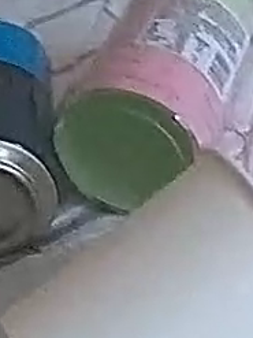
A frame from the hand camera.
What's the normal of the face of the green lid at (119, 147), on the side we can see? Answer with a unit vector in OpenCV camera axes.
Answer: (-0.35, 0.55, -0.76)
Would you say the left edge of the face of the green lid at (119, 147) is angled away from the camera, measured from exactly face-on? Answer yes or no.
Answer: Yes
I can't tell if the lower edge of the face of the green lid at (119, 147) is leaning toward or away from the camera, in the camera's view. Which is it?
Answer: Away
